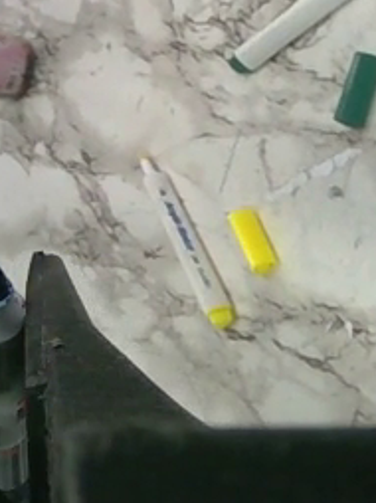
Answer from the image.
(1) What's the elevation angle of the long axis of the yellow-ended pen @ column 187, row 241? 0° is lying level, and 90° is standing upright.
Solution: 0°
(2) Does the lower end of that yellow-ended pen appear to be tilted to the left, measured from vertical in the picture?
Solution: No
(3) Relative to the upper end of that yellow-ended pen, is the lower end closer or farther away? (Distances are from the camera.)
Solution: Closer
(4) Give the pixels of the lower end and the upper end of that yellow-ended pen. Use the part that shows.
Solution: column 229, row 330 and column 146, row 156
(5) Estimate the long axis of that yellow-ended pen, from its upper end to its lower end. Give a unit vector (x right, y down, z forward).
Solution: x=0.36, y=0.77, z=-0.52
